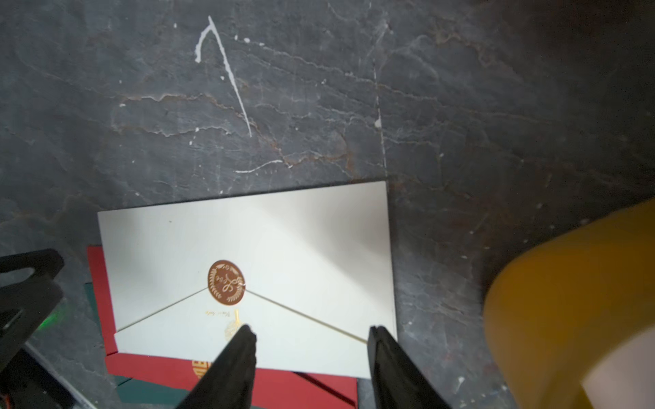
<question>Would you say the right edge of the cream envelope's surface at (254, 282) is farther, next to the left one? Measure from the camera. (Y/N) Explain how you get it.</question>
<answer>Normal (right, down, forward): x=-0.17, y=0.16, z=-0.97
Result: N</answer>
